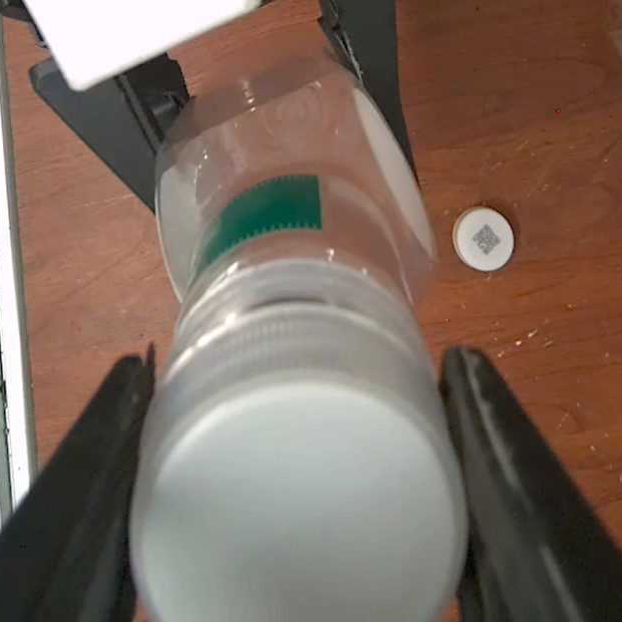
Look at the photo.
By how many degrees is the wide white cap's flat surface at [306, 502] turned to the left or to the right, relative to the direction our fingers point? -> 2° to the right
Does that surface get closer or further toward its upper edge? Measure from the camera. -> Closer
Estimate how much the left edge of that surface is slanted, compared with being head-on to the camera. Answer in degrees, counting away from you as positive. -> -2
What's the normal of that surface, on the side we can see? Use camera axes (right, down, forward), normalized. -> [0.04, 0.41, -0.91]
